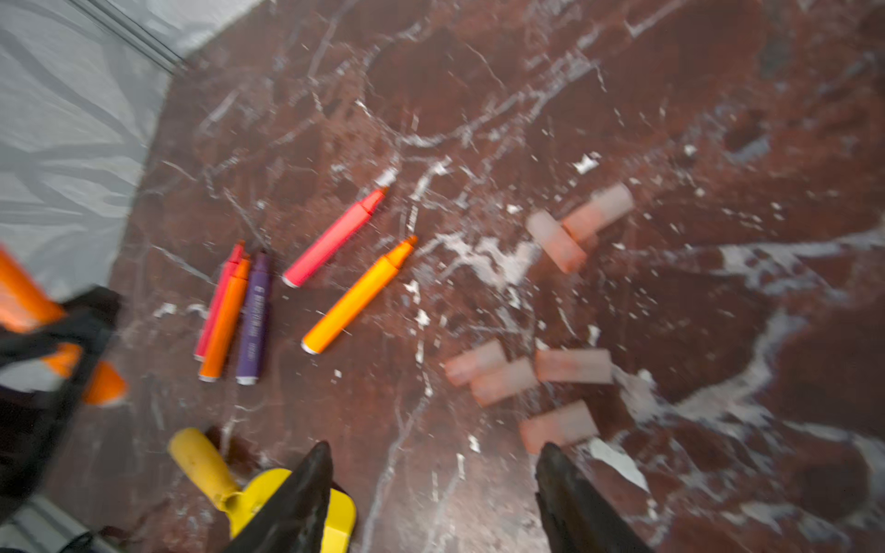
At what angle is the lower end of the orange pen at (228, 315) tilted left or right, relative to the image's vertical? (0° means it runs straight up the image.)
17 deg left.

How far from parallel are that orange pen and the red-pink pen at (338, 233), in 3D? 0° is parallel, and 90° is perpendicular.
45 deg.

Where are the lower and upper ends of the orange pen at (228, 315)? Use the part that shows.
(208, 381) and (246, 255)

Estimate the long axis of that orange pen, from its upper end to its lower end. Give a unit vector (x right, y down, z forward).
[-0.19, 0.96, -0.20]

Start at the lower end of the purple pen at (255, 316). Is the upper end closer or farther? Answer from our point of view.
Farther.

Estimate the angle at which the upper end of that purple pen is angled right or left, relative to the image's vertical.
7 deg right.

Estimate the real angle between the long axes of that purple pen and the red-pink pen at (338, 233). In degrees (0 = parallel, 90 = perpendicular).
62 deg.

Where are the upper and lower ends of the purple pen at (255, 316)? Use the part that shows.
(263, 252) and (246, 384)

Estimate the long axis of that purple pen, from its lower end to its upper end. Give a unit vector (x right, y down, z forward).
[-0.07, -0.94, 0.33]

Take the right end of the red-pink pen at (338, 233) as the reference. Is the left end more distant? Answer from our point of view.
Yep.

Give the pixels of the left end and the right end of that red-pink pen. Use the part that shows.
(286, 284) and (388, 185)

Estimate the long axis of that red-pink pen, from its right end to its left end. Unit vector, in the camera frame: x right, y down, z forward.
[-0.77, 0.61, 0.17]

